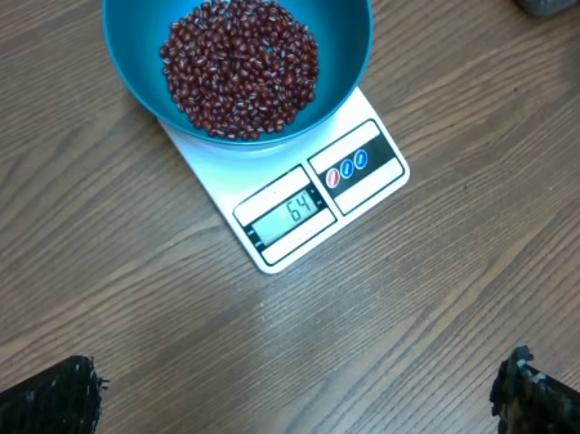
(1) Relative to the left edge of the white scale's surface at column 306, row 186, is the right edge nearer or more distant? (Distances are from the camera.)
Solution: more distant
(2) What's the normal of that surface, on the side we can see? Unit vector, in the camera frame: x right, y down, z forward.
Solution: [0.16, -0.05, -0.99]
